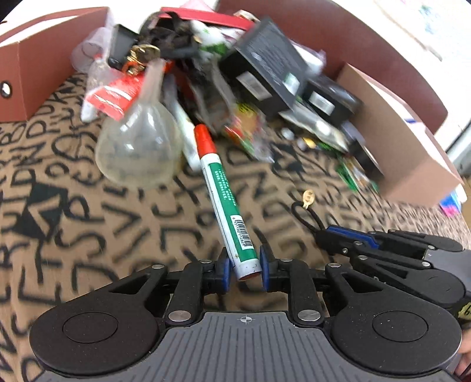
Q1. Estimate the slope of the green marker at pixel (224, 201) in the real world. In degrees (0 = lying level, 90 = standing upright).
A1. 0 degrees

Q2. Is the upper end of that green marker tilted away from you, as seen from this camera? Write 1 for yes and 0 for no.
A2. 1

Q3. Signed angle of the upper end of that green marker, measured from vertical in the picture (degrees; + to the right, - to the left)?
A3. -19

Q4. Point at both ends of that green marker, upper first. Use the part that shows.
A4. (198, 124) and (251, 278)

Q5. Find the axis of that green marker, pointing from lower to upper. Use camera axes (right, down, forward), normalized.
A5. x=-0.31, y=-0.80, z=0.51

